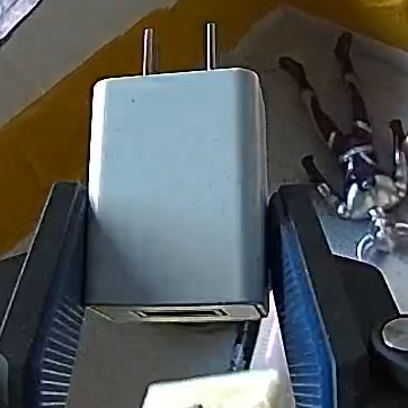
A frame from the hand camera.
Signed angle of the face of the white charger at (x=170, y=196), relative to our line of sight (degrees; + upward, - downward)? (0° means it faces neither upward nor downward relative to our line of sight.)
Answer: 14
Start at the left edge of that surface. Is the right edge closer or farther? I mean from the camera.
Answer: Closer.
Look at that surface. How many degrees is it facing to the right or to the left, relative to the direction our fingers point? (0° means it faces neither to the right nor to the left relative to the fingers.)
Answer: 15 degrees to the left.
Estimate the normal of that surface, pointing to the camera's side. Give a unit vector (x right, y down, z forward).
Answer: x=-0.15, y=-0.22, z=-0.96
